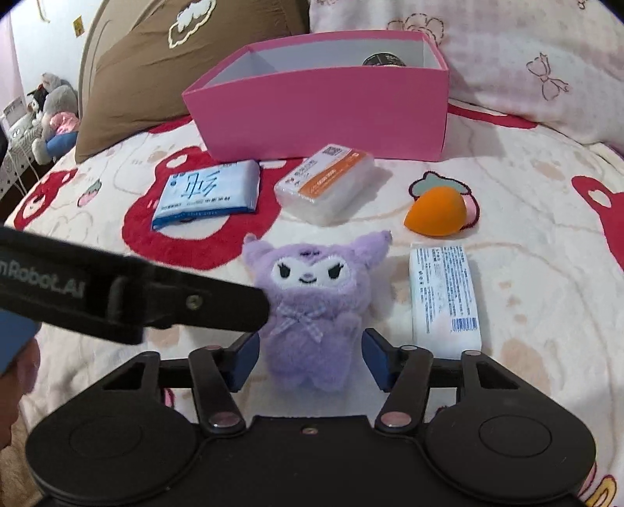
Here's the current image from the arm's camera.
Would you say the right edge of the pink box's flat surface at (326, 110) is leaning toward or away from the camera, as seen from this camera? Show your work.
Normal (right, down, forward): (-0.21, 0.82, -0.54)
Result: Toward the camera

